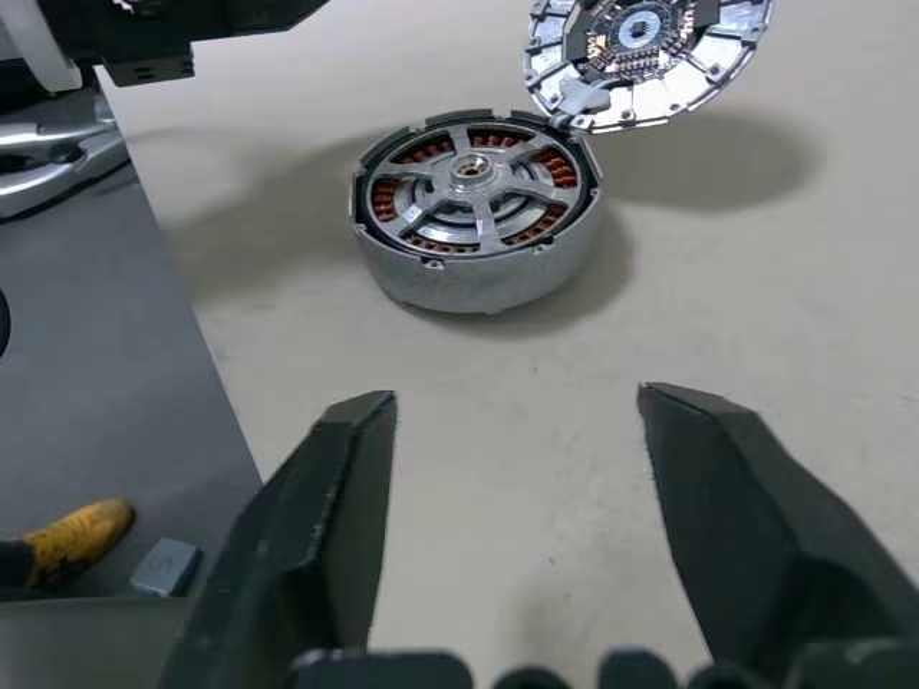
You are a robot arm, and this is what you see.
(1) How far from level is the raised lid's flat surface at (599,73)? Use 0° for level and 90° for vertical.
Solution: 30 degrees
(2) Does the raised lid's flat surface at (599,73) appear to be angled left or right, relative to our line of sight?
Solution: Left
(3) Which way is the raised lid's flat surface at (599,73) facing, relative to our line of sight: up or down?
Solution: Up
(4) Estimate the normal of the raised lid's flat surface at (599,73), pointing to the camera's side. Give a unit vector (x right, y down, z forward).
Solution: (-0.36, -0.18, -0.92)
